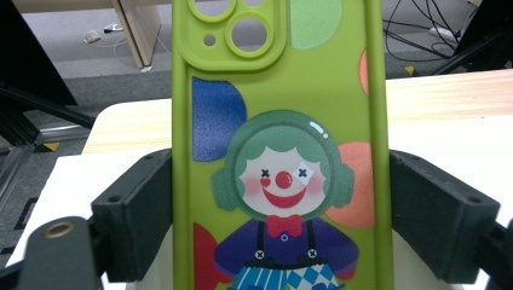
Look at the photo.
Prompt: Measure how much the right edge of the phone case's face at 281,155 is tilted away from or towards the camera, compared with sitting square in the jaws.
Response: 0°

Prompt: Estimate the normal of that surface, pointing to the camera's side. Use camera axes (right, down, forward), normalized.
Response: [0.00, -0.01, -1.00]

